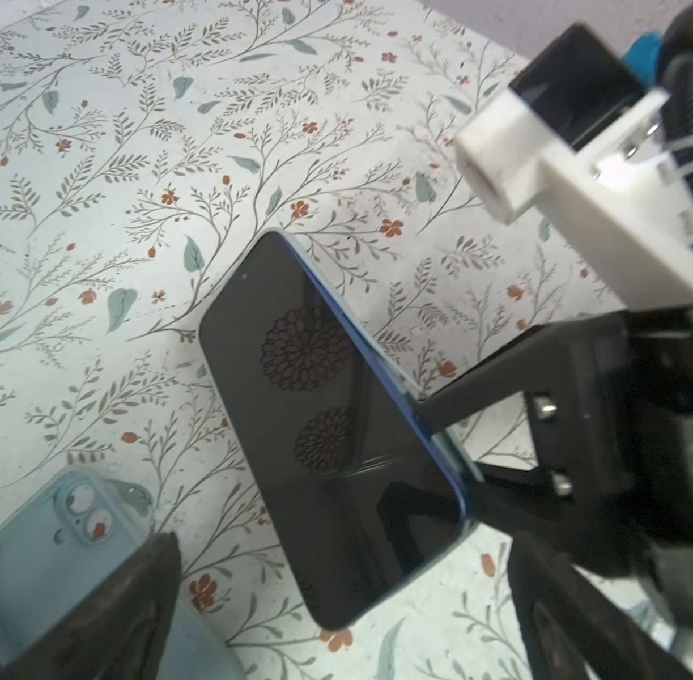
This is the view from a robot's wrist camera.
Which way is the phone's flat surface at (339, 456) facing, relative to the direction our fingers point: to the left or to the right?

Left.

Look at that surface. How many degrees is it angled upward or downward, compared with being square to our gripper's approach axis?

33° up.

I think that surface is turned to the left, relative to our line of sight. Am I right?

Yes.

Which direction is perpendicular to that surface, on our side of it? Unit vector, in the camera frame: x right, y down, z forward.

(-0.44, -0.09, -0.90)

